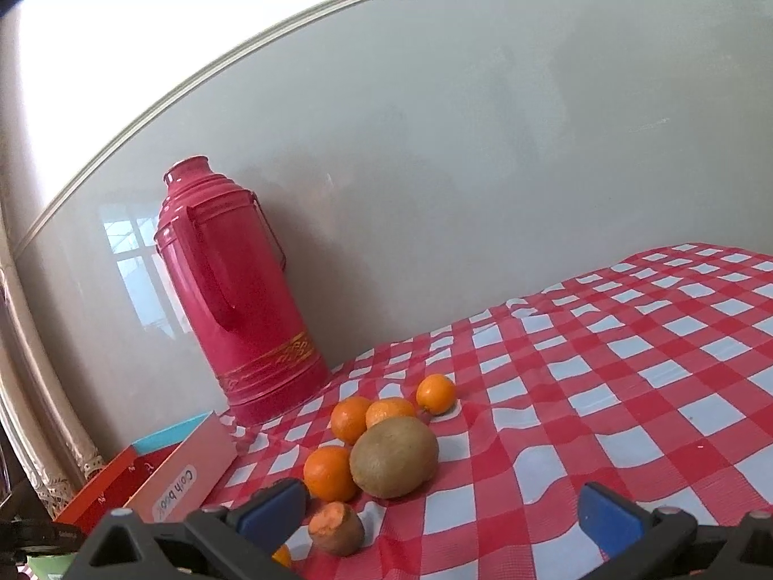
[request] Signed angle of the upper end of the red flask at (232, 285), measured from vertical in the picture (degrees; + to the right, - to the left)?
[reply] -20
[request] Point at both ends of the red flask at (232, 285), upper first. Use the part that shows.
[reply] (191, 157) and (286, 411)
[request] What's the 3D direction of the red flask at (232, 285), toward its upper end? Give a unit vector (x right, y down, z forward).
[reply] x=-0.33, y=-0.94, z=-0.12
